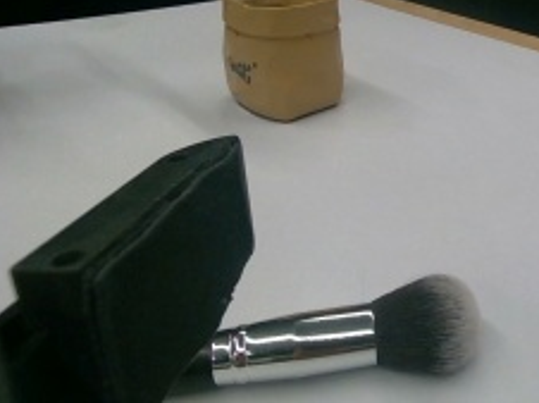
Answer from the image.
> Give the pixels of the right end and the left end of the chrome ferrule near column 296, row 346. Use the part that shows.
column 374, row 333 and column 210, row 359
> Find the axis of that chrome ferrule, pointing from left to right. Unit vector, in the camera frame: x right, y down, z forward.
(0.98, -0.09, -0.16)
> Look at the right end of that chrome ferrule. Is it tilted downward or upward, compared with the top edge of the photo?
up
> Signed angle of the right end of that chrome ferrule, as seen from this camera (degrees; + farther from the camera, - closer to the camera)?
-8
